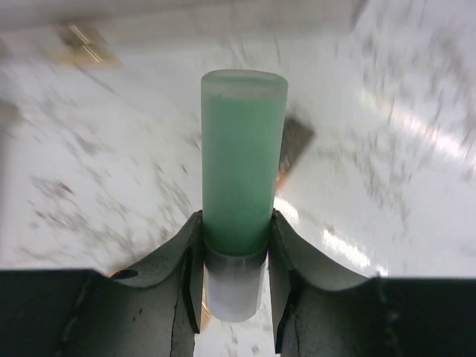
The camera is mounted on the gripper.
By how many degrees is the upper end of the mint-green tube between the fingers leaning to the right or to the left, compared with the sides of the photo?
to the right by 3°
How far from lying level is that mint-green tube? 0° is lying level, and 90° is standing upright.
17°
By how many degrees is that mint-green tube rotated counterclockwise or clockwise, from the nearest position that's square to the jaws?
clockwise by 4°
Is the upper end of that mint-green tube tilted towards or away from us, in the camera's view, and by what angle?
towards us by 30°
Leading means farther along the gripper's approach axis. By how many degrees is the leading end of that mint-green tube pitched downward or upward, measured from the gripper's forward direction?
upward by 70°
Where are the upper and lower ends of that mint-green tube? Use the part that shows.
242,70 and 232,255
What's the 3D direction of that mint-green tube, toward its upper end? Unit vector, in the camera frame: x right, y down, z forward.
x=0.05, y=-0.87, z=-0.50
